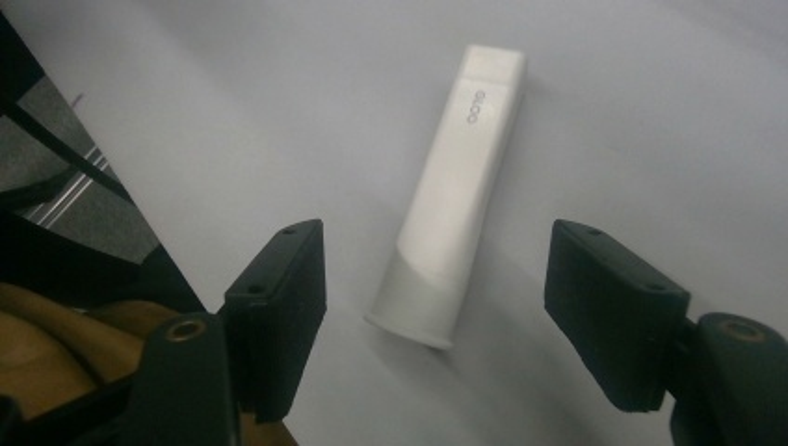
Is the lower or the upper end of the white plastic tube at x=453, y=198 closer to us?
Lower.
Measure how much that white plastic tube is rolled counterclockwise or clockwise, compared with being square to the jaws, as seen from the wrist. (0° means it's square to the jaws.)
21 degrees CW.
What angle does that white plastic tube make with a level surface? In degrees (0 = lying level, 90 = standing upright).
1 degree.
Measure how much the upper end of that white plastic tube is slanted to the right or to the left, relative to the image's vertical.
18 degrees right.
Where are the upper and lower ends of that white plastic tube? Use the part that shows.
x=502, y=49 and x=406, y=337
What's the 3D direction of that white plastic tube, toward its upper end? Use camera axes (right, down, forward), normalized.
x=0.33, y=-0.93, z=0.15
